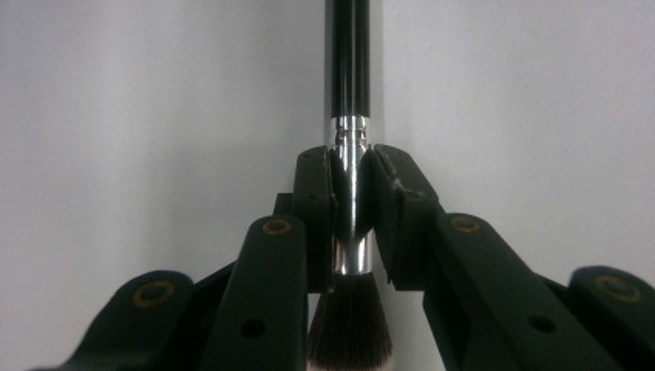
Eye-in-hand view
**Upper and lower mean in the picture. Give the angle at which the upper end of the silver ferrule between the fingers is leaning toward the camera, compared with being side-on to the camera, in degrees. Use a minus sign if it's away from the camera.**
-4

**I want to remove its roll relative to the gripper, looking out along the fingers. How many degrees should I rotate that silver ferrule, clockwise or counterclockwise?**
0°.

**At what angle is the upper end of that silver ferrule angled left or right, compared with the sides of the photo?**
0°.

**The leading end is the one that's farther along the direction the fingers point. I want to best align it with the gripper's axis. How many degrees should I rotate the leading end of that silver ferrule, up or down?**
Turn it 67° down.

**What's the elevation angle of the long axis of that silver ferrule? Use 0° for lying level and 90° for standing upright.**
4°.

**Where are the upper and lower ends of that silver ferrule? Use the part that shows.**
(350, 116) and (351, 274)

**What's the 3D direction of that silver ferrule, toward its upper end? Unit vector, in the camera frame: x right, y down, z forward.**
x=0.00, y=-1.00, z=0.09

